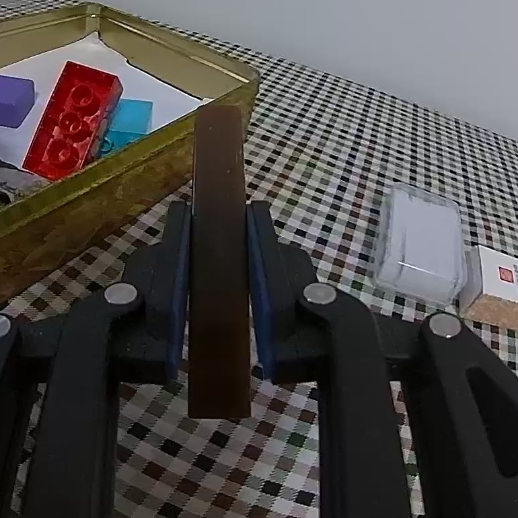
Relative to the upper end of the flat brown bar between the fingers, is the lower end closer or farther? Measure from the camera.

closer

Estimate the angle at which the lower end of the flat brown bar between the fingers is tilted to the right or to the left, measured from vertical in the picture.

0 deg

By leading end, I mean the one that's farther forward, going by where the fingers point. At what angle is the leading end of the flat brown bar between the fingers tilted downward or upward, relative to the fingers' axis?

upward by 43 deg

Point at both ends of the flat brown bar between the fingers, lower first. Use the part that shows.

(218, 420) and (218, 101)

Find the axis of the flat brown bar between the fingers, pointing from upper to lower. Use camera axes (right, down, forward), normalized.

(0.04, 0.98, -0.20)

